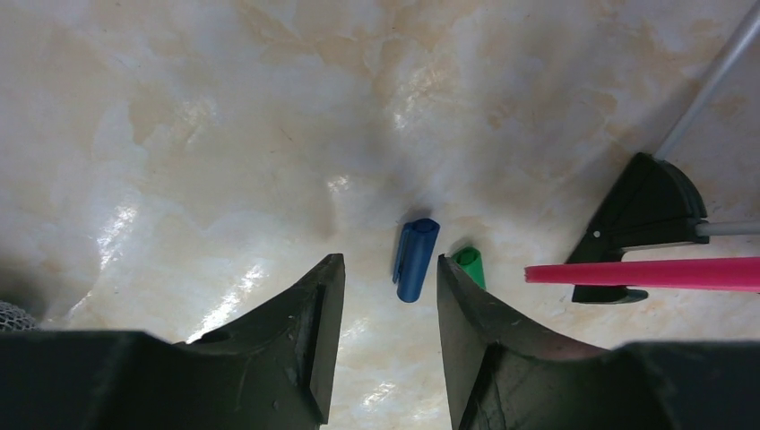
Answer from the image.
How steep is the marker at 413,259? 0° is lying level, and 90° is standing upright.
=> 0 degrees
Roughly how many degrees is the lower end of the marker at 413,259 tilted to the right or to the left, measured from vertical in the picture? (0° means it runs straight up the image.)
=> 13 degrees to the left
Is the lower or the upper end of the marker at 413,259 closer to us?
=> the upper end
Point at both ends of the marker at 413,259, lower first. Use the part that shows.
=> 404,301 and 422,217
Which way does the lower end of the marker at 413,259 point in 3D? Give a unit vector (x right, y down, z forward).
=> [-0.12, 0.82, 0.56]
